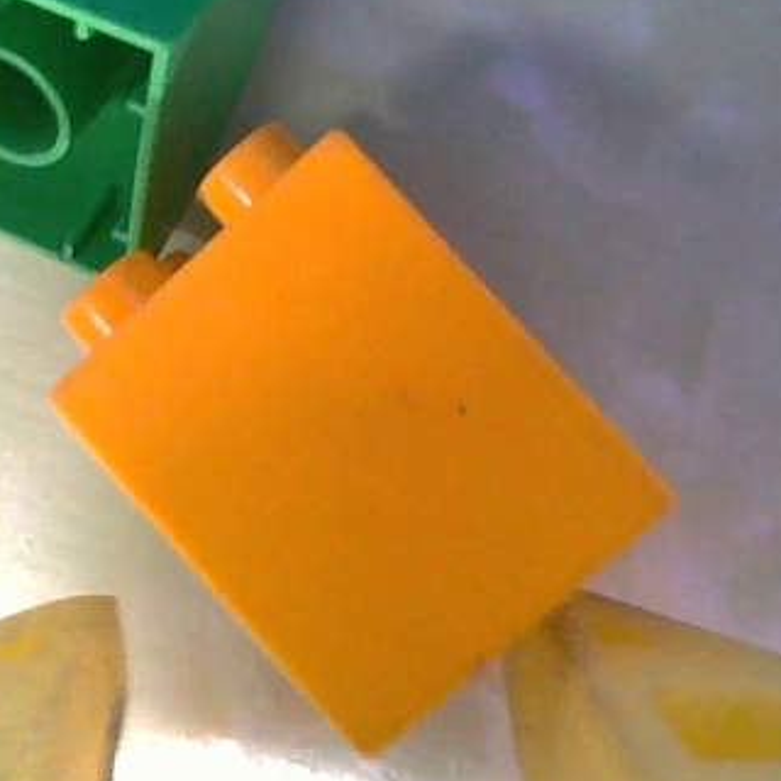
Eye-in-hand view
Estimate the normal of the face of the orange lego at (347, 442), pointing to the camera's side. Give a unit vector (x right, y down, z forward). x=0.02, y=0.12, z=-0.99
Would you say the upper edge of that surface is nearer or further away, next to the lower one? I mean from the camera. Nearer
